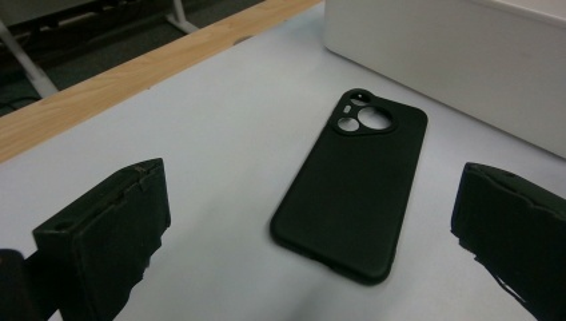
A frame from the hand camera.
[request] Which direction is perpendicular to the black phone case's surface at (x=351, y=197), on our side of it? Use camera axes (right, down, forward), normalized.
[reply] [0.01, -0.63, -0.78]
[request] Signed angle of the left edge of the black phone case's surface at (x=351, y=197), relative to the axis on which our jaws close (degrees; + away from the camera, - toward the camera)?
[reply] -1
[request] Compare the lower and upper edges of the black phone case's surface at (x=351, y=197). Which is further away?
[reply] the upper edge
